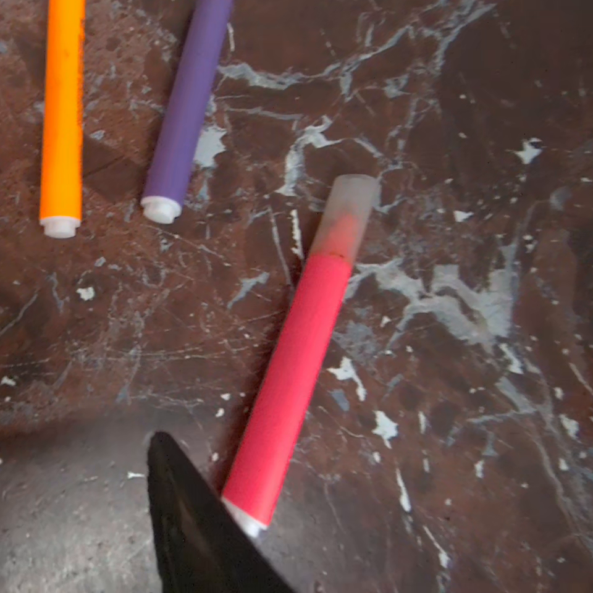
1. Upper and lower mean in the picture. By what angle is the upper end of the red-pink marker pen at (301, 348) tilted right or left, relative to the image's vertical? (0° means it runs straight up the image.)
right by 19 deg
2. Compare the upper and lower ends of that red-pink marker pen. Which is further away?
upper
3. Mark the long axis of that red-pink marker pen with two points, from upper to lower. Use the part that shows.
(361, 174) and (238, 527)
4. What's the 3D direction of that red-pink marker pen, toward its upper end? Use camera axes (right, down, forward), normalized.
[0.33, -0.90, 0.30]
